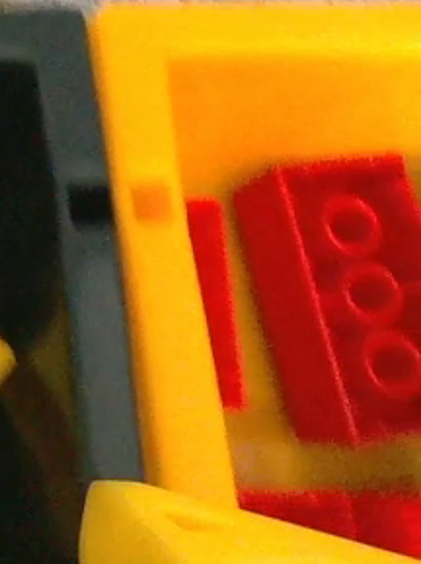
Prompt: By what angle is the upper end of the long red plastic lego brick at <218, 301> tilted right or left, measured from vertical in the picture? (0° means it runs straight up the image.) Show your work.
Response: Ends: upper <199, 198>; lower <236, 409>
Result: Left by 10 degrees.

